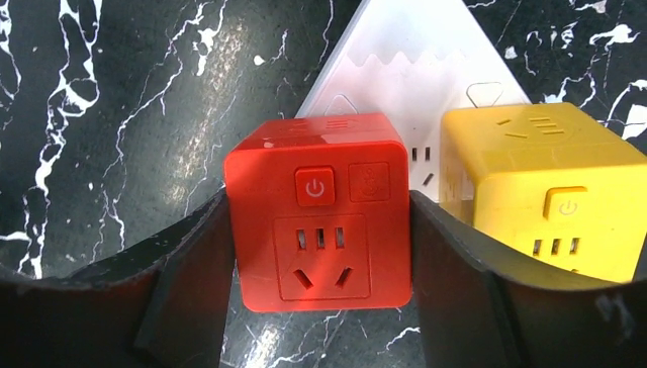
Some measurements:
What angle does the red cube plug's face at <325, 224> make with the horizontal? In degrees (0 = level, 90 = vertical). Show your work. Normal (right, down, forward): x=-0.04, y=0.34, z=-0.94
Up: x=-0.07, y=0.31, z=-0.95
Result: 3°
